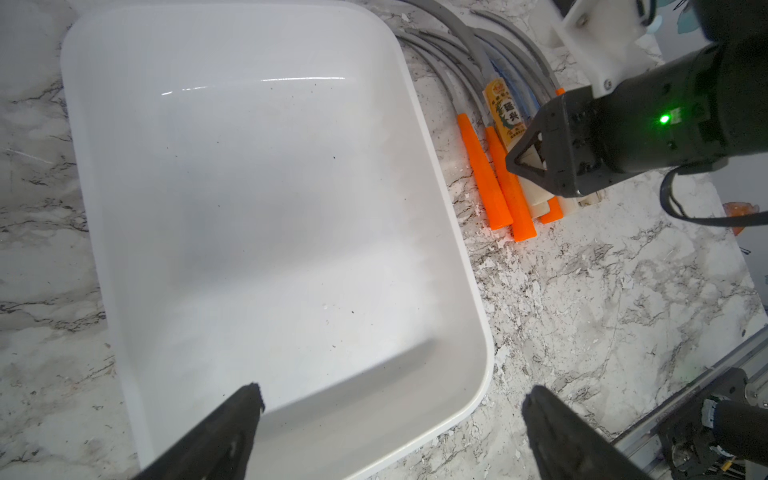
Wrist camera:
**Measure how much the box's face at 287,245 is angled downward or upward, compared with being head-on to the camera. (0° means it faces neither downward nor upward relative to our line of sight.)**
up by 9°

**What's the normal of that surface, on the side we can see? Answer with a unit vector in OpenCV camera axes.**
(0.27, -0.17, -0.95)

